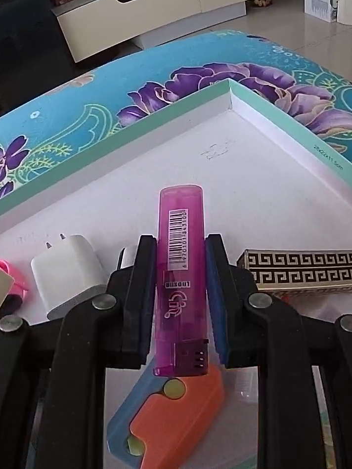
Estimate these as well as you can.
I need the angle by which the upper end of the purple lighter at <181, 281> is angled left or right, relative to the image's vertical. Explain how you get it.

Ends: upper <178, 185>; lower <183, 376>
Result: 1 degree left

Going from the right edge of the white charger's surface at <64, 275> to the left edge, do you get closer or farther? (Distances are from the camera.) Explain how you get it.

Normal (right, down, forward): (-0.22, -0.49, -0.84)
Result: farther

